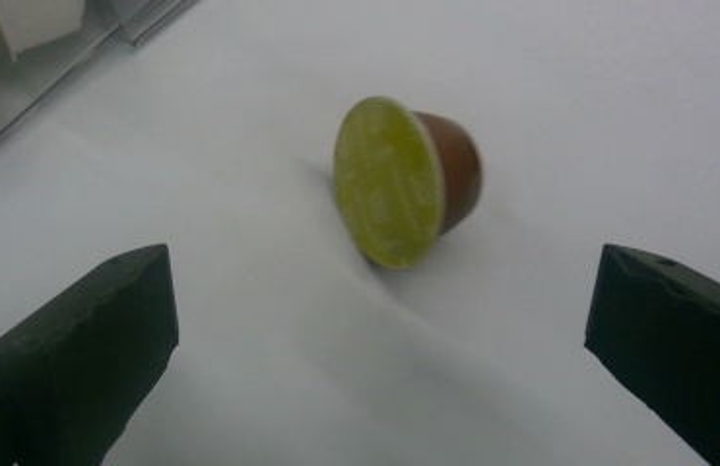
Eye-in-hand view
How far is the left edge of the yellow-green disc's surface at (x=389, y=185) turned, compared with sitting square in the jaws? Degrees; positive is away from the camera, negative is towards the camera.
51

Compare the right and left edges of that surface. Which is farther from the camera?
left

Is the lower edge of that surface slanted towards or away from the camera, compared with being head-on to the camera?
away

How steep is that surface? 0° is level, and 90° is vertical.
65°

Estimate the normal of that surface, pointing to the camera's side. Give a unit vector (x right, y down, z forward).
(-0.75, 0.18, -0.64)

